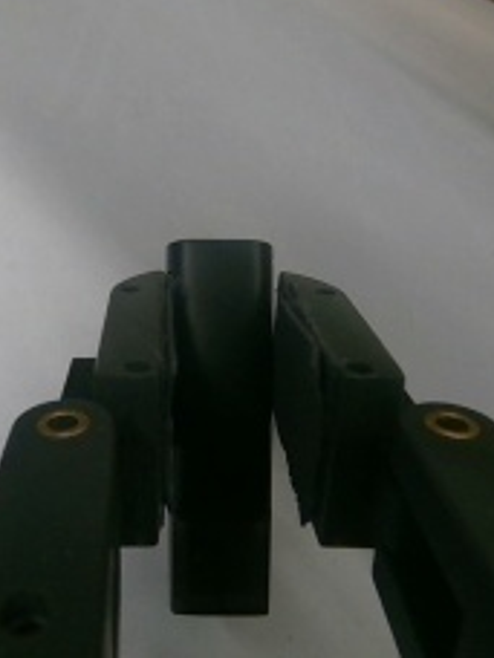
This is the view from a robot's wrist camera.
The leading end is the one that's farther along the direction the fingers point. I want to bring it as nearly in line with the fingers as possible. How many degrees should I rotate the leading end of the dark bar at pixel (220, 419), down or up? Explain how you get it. Ends: upper (217, 241); lower (223, 614)
Axis, lower to upper (right, down, forward): x=-0.02, y=-1.00, z=0.03
Fingers: x=-0.12, y=-0.33, z=0.94
Result: Turn it down by 69 deg
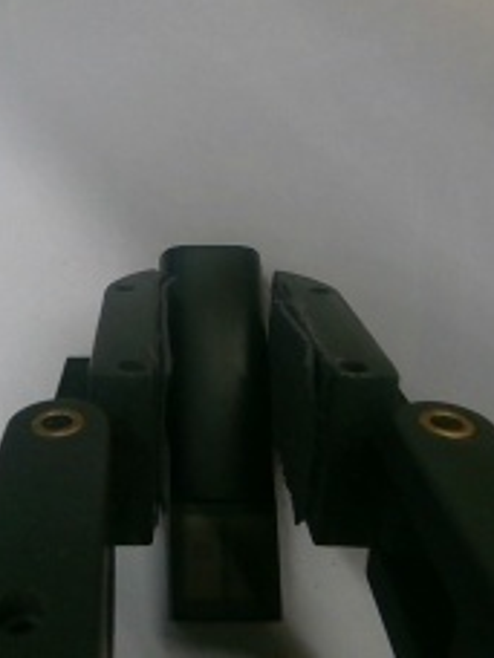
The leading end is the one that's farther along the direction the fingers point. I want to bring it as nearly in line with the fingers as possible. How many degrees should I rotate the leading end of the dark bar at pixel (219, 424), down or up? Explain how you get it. Ends: upper (214, 246); lower (224, 619)
Axis, lower to upper (right, down, forward): x=-0.04, y=-0.91, z=0.41
Fingers: x=-0.12, y=-0.33, z=0.93
Result: Turn it down by 46 deg
